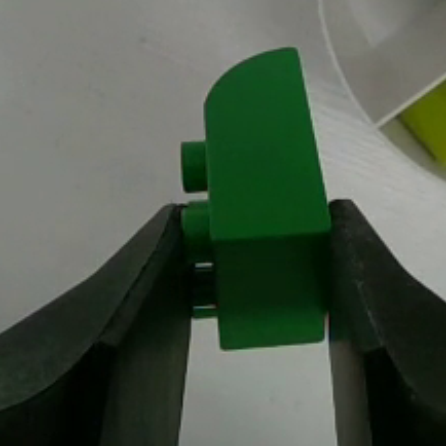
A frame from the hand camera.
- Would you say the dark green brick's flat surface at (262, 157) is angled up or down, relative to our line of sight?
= Up
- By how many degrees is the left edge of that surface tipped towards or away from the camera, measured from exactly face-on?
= 1 deg away
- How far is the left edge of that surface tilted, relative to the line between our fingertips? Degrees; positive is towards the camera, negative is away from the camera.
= 2
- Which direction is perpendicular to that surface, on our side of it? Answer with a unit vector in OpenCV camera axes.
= (-0.05, -0.56, -0.83)
